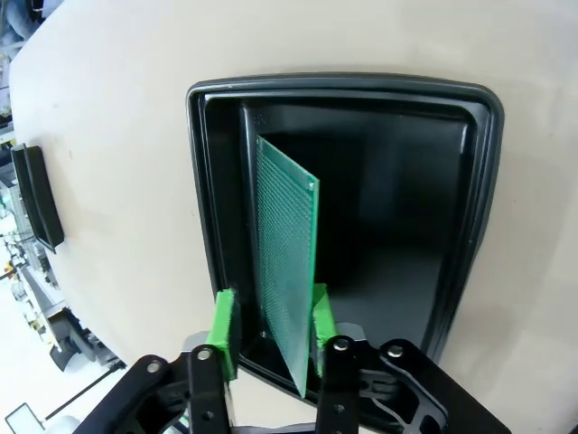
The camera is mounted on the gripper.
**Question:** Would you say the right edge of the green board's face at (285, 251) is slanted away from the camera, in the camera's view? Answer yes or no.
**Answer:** no

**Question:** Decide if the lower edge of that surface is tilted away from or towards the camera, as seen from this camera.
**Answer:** away

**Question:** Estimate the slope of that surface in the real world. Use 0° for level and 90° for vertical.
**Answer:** 36 deg

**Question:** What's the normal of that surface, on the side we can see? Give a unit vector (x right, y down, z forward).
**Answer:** x=-0.93, y=0.14, z=-0.34

